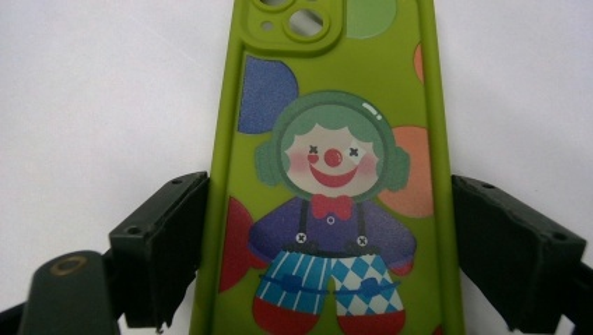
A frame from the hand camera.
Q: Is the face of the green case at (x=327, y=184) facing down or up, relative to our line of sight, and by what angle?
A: 13° up
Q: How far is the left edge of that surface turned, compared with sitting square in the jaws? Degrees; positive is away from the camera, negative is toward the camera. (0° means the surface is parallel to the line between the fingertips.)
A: 0
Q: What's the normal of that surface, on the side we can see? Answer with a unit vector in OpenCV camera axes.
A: [0.00, -0.29, -0.96]
